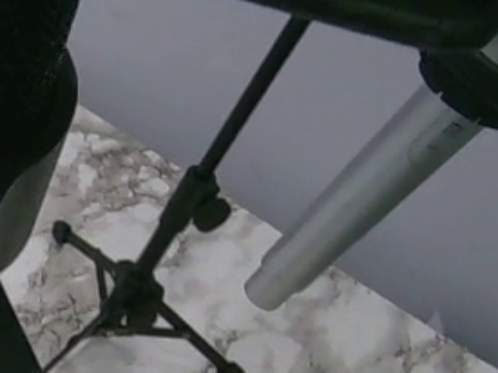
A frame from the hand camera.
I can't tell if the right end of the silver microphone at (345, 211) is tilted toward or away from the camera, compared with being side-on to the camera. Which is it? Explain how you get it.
Ends: right (456, 101); left (254, 302)
Axis, left to right (right, down, forward): (0.54, -0.70, -0.47)
Result: Toward.
